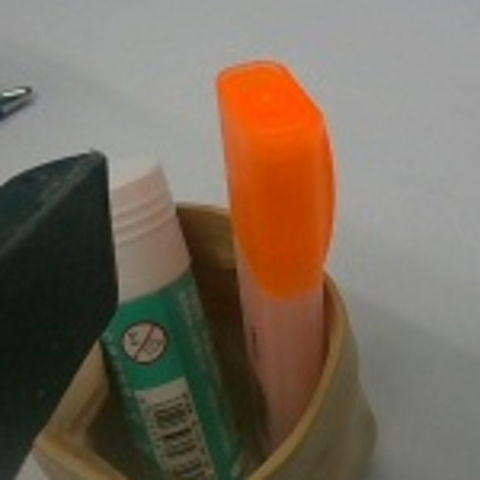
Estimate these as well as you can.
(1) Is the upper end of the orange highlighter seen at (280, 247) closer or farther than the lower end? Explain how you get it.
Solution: Ends: upper (273, 61); lower (289, 448)
Axis, lower to upper (right, down, forward): (-0.07, -0.74, -0.67)
Result: closer
